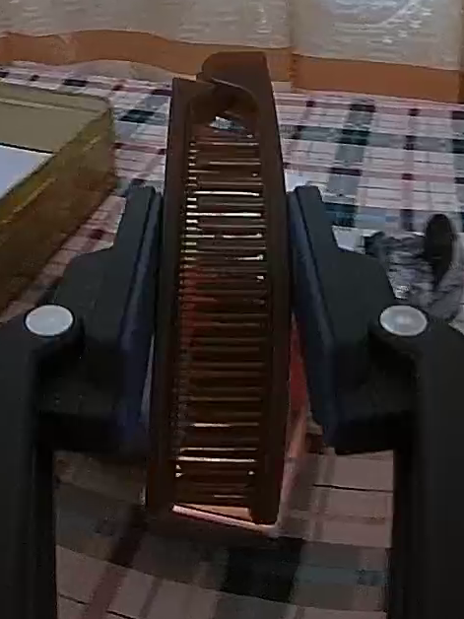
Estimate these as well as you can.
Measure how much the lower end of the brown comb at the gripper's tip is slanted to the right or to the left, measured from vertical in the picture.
To the left by 2°.

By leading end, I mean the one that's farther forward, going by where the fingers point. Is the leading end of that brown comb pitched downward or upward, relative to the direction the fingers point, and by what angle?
Upward by 37°.

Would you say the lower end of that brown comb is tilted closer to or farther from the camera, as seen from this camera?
Closer to the camera.

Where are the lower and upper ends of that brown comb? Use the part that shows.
(217, 523) and (230, 53)

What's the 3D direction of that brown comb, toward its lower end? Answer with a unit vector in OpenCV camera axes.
[-0.02, 0.97, -0.23]

